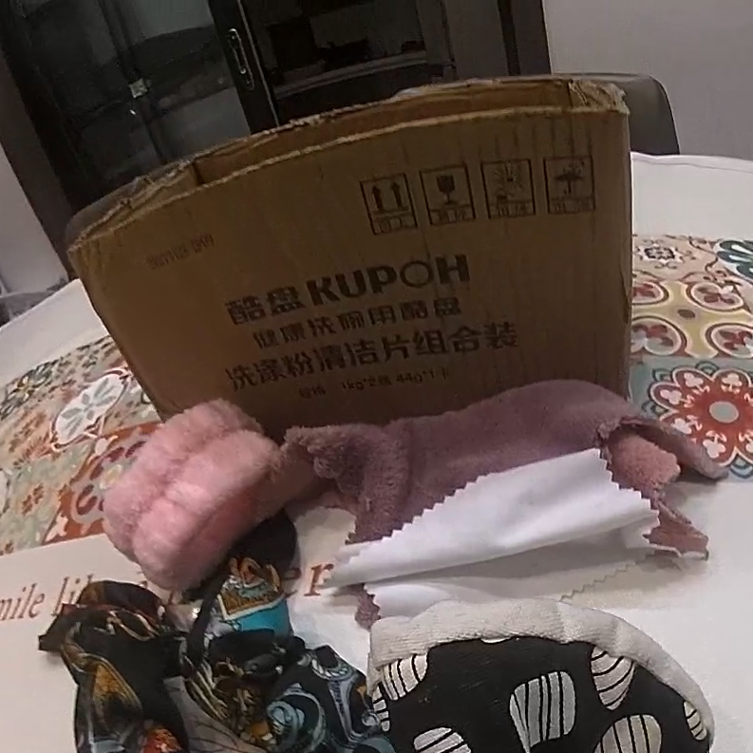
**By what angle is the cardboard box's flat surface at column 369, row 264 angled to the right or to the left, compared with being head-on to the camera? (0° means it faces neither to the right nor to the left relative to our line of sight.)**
11 deg left.

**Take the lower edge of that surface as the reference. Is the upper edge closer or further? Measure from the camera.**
Closer.

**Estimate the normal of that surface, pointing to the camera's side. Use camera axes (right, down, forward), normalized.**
x=-0.15, y=0.59, z=-0.79

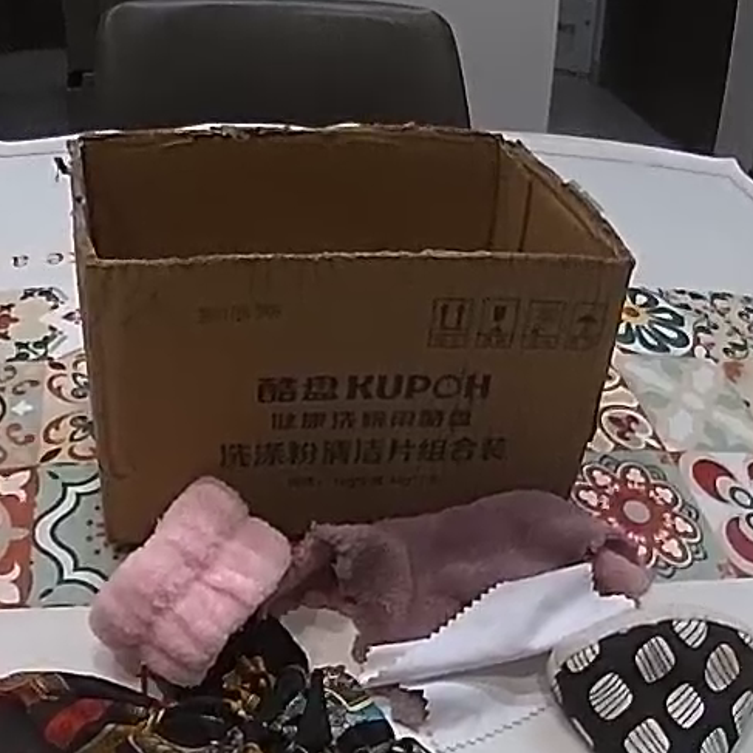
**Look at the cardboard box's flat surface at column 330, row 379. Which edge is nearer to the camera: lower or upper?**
Upper.

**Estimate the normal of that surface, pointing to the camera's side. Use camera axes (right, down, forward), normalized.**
x=0.23, y=0.57, z=-0.79

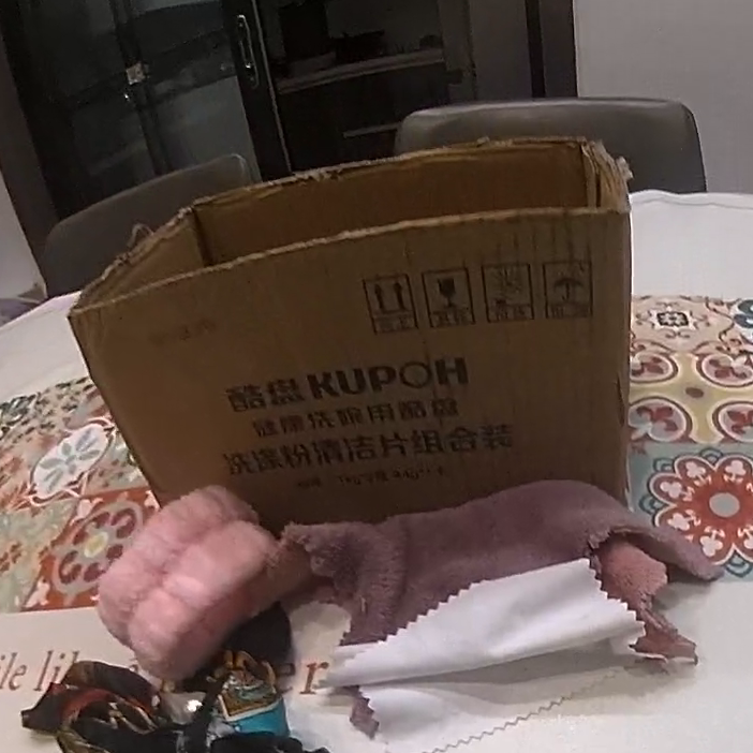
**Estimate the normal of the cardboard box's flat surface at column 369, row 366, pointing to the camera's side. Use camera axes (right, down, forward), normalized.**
x=-0.18, y=0.54, z=-0.83

